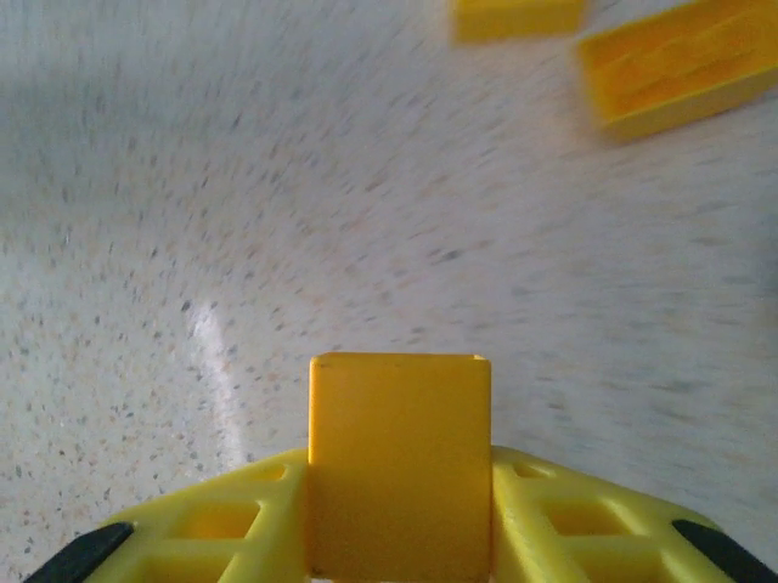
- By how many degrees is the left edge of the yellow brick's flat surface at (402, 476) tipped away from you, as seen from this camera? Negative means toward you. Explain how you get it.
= Normal (right, down, forward): [-0.06, -0.13, -0.99]
Result: 2
